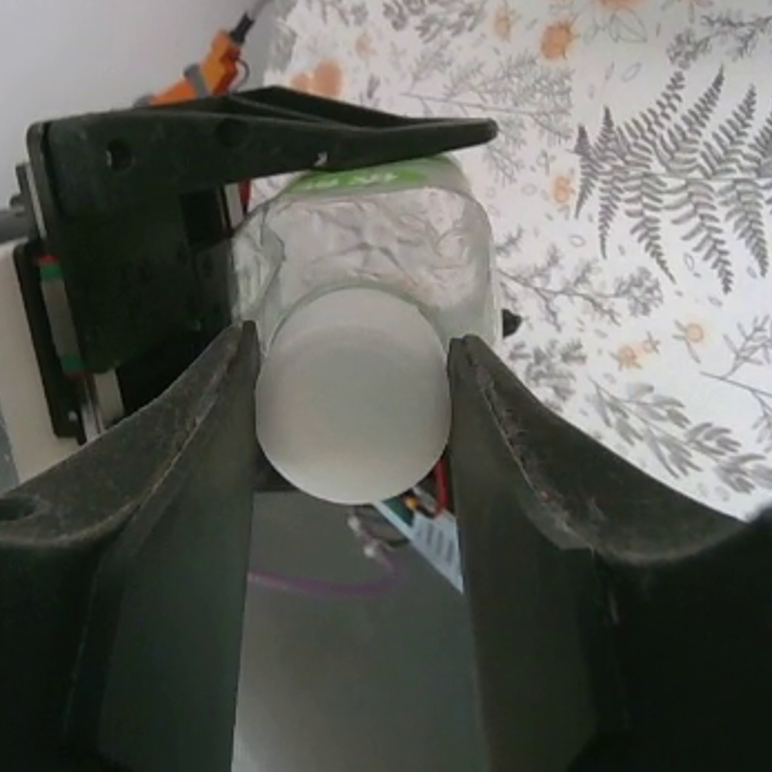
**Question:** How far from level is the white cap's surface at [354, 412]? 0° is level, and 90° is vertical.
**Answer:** 59°.

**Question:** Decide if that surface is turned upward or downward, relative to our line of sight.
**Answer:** Downward.

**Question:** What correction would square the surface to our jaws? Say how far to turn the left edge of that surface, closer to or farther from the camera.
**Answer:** Turn it farther from the camera by 3°.

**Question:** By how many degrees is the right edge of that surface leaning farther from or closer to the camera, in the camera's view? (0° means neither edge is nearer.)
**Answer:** Farther from the camera by 3°.

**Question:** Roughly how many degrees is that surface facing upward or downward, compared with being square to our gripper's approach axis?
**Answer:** Upward by 38°.

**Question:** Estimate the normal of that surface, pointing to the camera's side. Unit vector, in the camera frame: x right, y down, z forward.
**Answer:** x=0.08, y=0.36, z=-0.93

